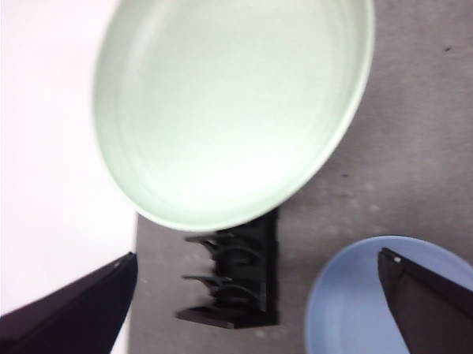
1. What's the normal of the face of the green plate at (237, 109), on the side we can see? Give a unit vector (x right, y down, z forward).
[-0.44, -0.17, -0.88]
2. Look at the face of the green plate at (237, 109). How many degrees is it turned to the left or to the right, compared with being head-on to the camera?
left by 27°
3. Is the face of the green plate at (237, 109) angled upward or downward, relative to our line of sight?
up
